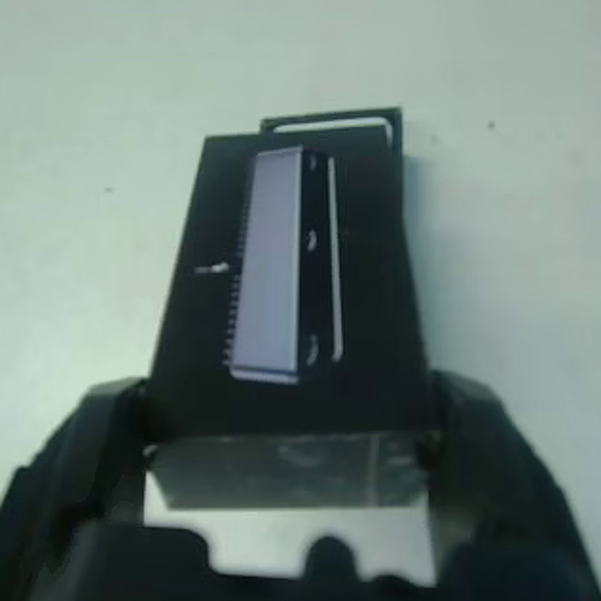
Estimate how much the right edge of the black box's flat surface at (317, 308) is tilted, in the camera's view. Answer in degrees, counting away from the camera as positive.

-4

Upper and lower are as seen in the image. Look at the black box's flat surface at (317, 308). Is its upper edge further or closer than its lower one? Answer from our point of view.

Further.

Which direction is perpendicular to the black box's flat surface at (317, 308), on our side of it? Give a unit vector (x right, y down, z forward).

x=-0.07, y=-0.73, z=-0.67

